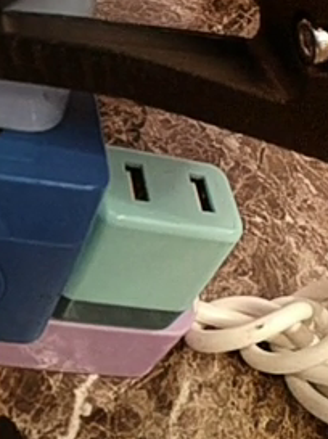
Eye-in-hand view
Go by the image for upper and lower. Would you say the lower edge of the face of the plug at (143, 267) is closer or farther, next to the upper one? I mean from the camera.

Farther.

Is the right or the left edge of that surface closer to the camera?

The left edge.

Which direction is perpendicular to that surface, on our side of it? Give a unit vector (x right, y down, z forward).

(0.16, 0.73, -0.66)

